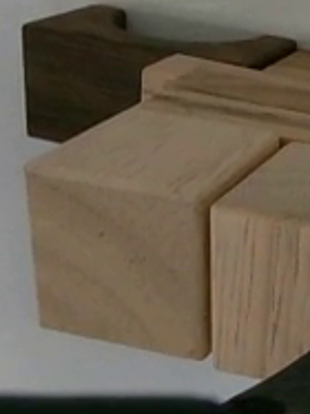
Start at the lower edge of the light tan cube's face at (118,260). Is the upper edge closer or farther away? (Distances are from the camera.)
closer
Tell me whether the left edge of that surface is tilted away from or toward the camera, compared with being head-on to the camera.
away
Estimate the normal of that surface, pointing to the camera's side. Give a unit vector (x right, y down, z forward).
x=-0.52, y=0.37, z=-0.77
